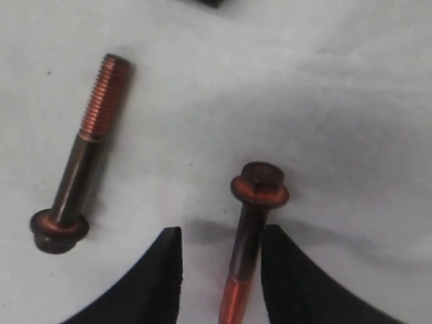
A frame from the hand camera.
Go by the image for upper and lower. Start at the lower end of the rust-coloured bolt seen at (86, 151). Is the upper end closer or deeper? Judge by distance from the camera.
closer

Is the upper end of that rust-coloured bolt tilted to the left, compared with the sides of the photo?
nope

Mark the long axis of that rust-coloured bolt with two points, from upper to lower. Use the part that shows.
(119, 57) and (51, 253)

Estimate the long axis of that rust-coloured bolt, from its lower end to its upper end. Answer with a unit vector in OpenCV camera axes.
[0.39, -0.88, -0.26]

